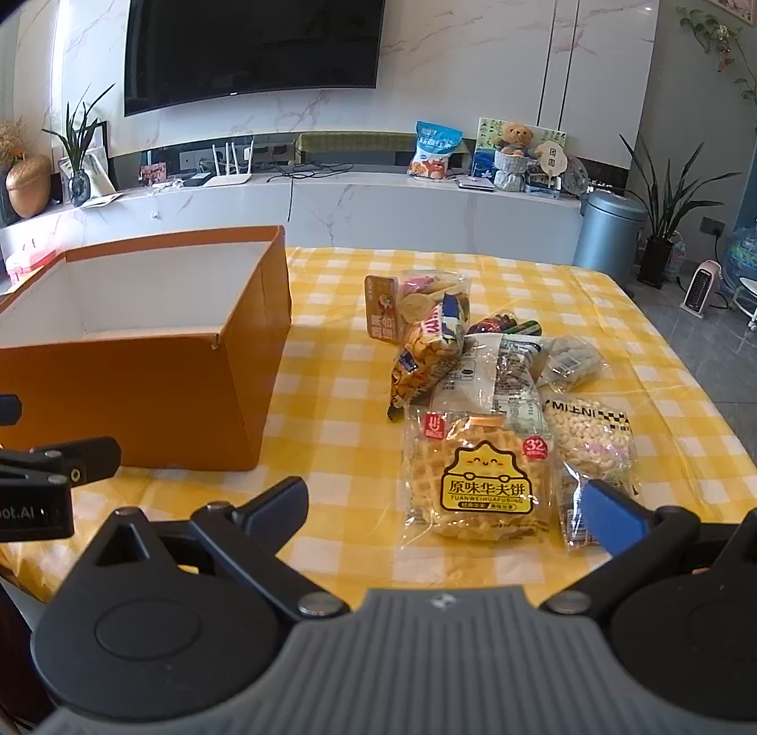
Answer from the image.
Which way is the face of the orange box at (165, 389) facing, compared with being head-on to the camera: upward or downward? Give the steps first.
Normal (right, down, forward): (0.03, 0.58, -0.81)
Result: Down
